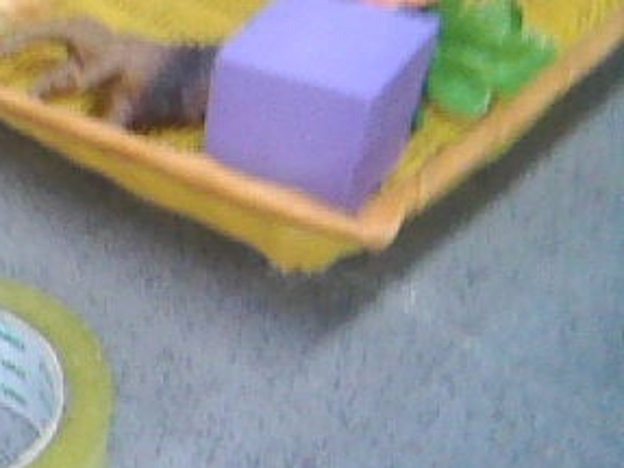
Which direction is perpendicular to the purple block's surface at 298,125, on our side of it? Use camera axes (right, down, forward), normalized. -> (-0.39, 0.50, -0.77)
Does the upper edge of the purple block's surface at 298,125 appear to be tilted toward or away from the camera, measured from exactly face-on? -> toward
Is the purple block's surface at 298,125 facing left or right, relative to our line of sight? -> left
